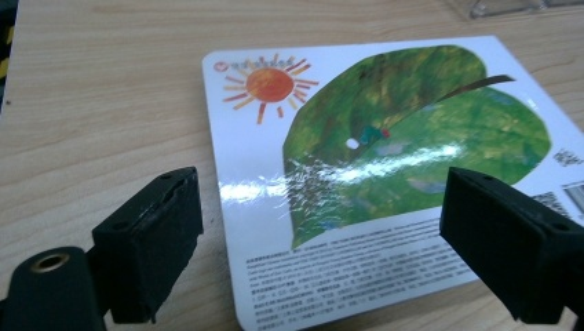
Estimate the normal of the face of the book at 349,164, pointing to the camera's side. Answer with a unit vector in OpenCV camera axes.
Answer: [0.11, -0.46, -0.88]
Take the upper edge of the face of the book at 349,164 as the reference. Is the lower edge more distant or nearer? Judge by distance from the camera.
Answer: Nearer.
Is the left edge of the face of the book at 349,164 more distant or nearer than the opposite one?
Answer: Nearer.
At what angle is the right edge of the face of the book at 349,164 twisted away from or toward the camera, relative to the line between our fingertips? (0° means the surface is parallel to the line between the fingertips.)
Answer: 6 deg away.
